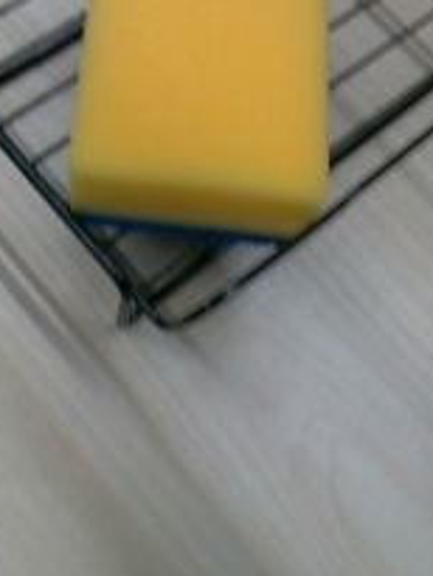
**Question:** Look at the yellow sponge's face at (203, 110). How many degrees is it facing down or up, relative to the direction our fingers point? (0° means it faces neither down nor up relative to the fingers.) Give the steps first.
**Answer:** Normal (right, down, forward): x=0.19, y=-0.29, z=-0.94
Fingers: x=-0.11, y=-0.23, z=0.97
Result: 30 degrees up.

